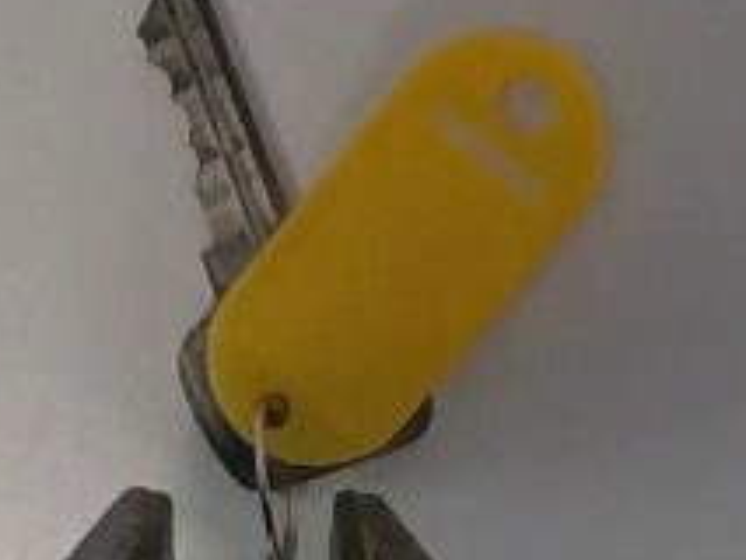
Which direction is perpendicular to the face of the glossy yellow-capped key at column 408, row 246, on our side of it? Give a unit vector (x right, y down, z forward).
(0.04, 0.06, -1.00)
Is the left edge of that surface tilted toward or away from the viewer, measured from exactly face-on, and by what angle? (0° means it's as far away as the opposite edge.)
toward by 3°
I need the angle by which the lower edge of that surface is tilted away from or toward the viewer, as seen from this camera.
away by 2°
